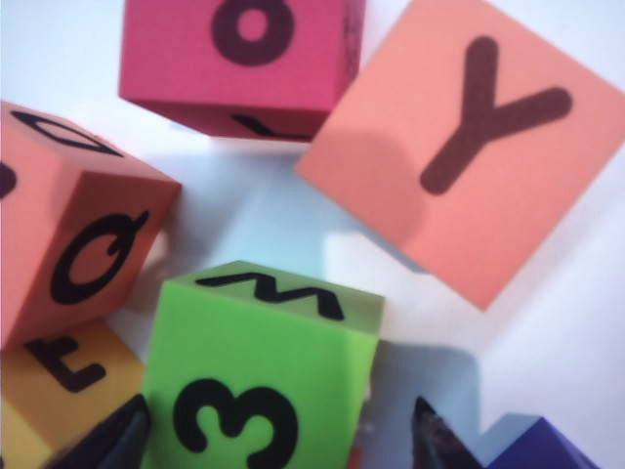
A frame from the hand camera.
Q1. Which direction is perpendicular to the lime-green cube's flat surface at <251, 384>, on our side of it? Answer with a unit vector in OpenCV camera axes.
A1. [-0.17, 0.04, -0.98]

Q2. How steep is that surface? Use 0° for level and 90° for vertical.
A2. 1°

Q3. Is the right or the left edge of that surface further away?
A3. the left edge

